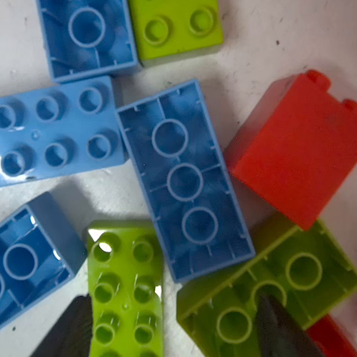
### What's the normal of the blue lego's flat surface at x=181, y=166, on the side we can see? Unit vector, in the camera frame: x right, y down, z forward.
(0.01, 0.22, -0.97)

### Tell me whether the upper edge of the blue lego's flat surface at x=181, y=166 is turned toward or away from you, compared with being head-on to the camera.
Toward

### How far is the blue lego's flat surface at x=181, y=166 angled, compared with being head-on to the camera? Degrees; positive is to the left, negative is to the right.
-1

